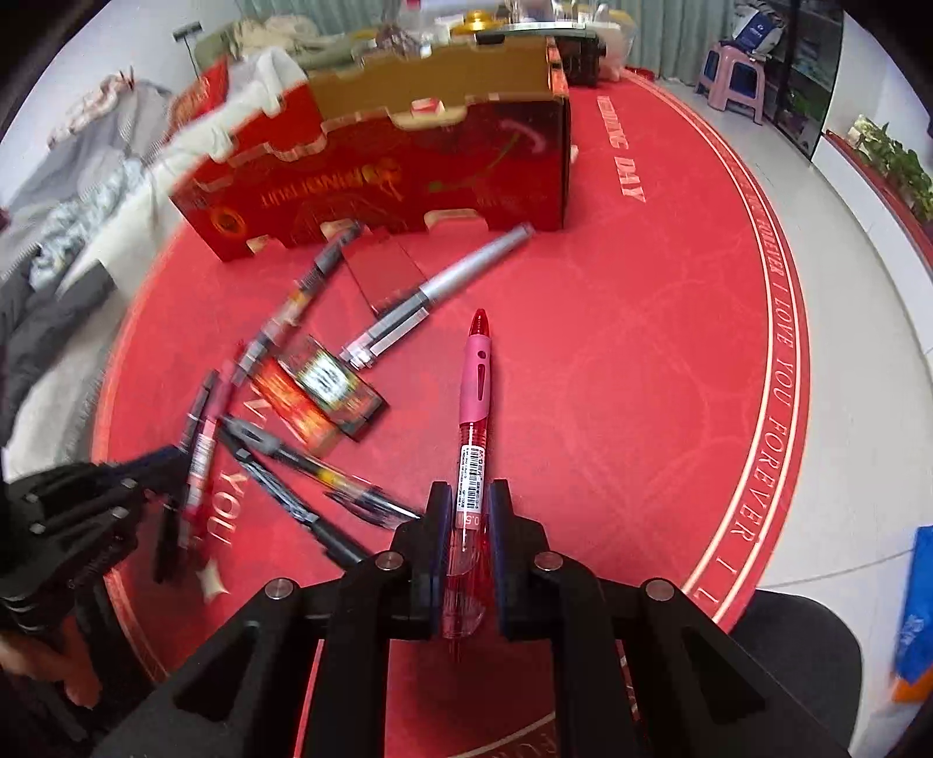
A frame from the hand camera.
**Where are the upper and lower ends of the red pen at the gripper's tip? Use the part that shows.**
x=478, y=309 and x=462, y=640

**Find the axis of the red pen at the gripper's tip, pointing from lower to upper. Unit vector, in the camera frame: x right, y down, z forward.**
(0.05, -0.90, 0.43)

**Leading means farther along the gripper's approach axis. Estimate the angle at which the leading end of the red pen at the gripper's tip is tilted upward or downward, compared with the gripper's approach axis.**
Upward by 53°.

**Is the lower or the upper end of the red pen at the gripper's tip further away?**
The upper end.

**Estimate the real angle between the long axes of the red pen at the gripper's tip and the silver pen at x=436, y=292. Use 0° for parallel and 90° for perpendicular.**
44°.

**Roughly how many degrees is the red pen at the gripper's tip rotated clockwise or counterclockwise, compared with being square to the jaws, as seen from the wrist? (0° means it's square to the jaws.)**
Clockwise by 3°.

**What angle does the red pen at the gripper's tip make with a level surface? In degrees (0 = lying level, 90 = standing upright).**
1°.

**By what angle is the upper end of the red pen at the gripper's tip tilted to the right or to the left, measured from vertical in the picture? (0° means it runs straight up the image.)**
To the right by 3°.

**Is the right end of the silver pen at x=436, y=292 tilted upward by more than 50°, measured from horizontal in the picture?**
No.

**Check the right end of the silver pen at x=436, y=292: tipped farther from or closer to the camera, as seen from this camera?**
Farther from the camera.

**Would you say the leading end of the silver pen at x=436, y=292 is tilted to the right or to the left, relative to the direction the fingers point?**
To the right.

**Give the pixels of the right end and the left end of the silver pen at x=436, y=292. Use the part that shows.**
x=531, y=226 and x=346, y=364

